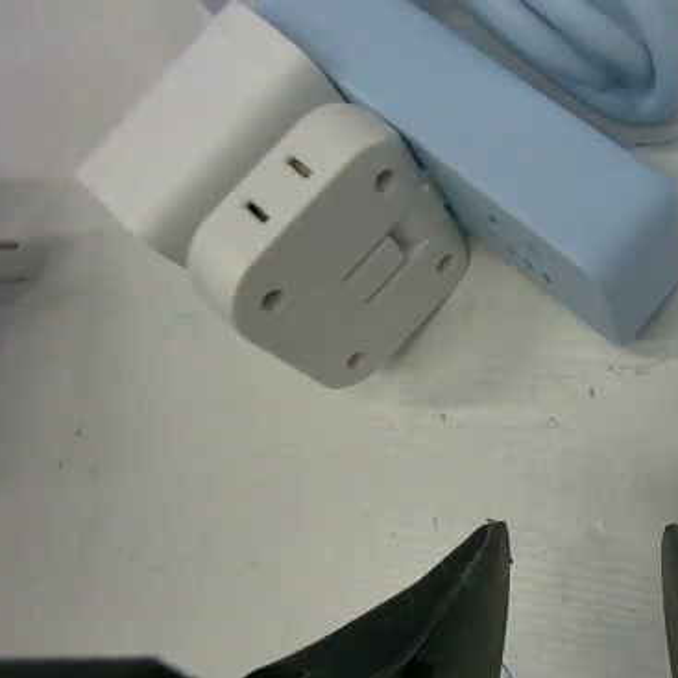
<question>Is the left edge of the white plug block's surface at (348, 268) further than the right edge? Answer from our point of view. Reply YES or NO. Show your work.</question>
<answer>Normal (right, down, forward): (0.60, 0.56, -0.57)
Result: NO</answer>
